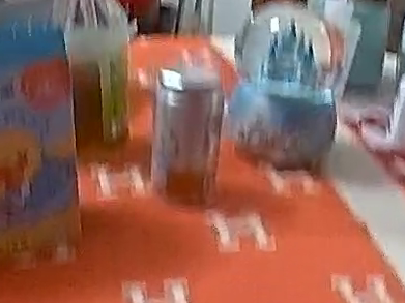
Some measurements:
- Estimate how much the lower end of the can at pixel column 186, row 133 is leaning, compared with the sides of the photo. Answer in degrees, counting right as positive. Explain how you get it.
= Ends: lower column 178, row 202; upper column 195, row 64
Result: -7
